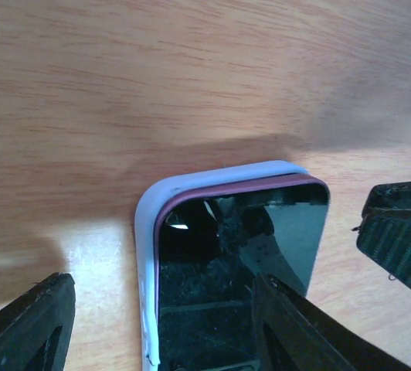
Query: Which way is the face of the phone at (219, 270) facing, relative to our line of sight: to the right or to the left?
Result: Right
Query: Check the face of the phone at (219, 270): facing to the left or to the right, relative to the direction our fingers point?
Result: Right
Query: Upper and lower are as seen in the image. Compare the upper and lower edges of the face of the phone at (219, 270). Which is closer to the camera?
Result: Upper
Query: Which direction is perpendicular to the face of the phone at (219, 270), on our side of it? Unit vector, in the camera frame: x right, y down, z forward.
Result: x=0.48, y=0.34, z=-0.81
